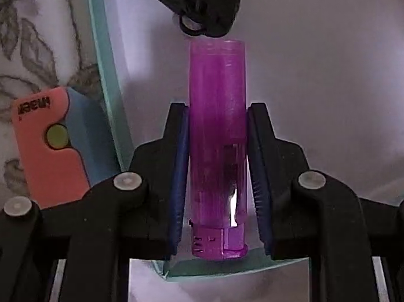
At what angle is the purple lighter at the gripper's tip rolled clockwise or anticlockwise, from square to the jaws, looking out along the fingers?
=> clockwise by 1 degree
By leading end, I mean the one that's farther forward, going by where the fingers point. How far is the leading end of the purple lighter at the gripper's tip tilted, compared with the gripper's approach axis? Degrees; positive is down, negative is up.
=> -64
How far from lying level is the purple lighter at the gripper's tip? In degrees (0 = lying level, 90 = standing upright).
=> 6 degrees
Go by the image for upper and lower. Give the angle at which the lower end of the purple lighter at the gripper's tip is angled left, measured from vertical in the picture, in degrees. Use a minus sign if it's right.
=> 1
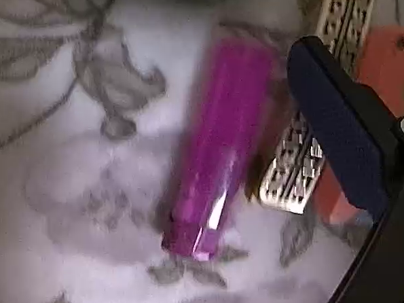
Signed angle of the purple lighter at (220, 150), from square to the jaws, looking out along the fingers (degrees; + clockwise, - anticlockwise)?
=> 17
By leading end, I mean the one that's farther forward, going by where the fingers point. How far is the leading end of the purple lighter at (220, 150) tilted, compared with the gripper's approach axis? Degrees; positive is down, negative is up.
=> -59
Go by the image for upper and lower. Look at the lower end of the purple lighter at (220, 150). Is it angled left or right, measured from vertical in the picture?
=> left
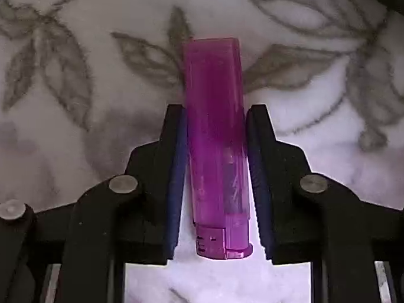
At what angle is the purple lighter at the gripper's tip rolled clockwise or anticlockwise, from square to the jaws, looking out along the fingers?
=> anticlockwise by 4 degrees
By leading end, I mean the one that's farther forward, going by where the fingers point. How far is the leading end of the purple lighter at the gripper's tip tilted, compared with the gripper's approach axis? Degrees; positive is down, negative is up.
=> -67
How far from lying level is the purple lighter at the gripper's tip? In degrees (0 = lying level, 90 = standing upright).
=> 2 degrees
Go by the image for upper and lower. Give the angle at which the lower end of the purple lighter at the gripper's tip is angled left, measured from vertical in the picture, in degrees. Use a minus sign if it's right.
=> -4
